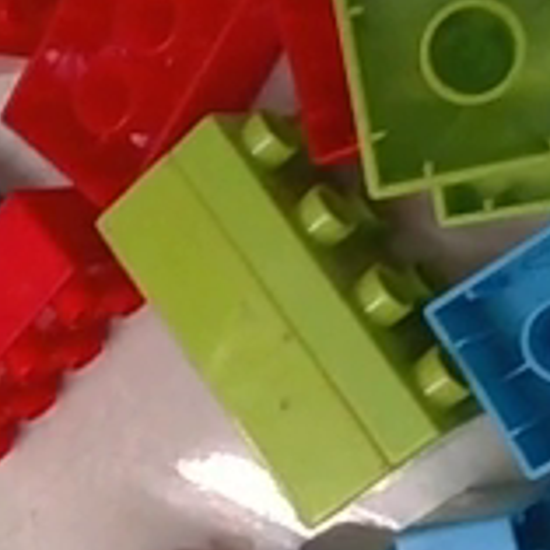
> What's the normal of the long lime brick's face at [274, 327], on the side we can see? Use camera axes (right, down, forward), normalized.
x=-0.44, y=0.08, z=-0.90
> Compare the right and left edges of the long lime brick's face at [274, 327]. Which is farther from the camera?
the left edge
